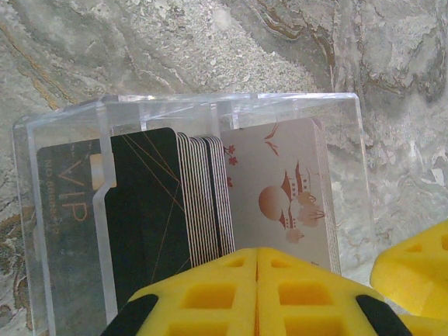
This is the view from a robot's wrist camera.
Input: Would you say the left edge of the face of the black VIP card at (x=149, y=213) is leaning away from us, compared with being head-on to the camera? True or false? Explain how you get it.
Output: Normal (right, down, forward): x=-0.36, y=0.00, z=-0.93
Result: True
